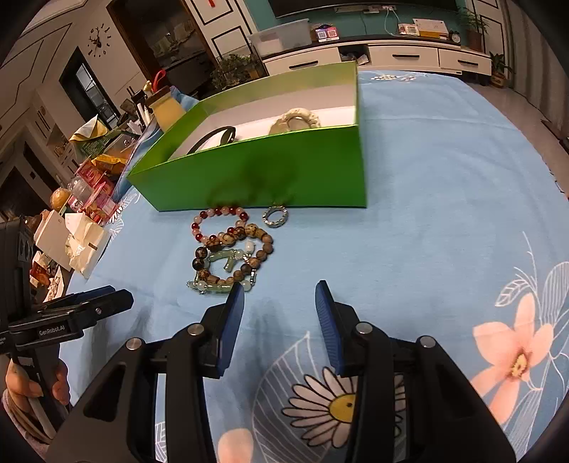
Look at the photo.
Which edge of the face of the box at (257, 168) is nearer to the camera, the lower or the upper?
upper

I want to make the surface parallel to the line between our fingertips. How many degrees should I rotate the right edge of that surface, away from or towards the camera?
turn it away from the camera by 15°

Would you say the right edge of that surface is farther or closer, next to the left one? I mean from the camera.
closer

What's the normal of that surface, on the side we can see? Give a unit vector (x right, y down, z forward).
(-0.25, 0.82, -0.51)

